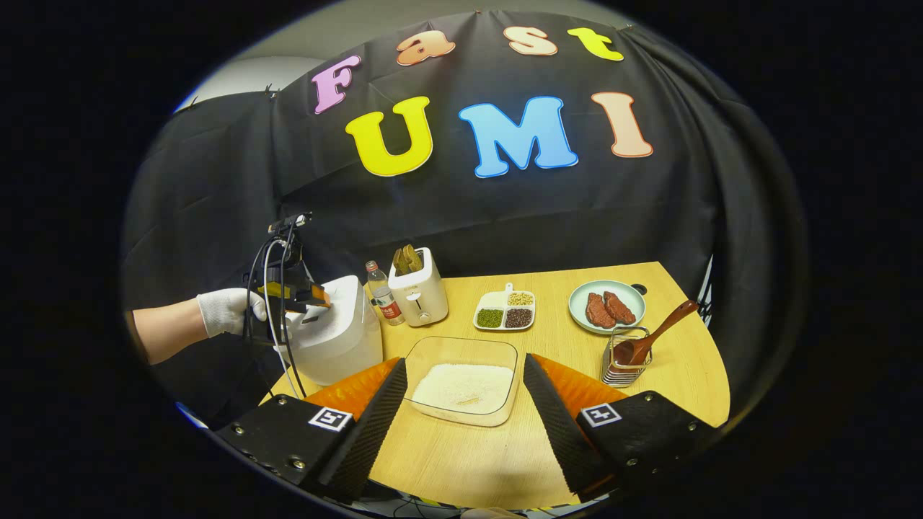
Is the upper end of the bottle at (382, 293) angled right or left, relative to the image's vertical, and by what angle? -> 23 degrees left
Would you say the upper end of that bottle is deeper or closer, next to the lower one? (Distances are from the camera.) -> closer
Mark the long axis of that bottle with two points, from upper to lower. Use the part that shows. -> (369, 261) and (396, 325)
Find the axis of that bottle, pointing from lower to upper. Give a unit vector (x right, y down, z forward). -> x=-0.21, y=-0.93, z=-0.29
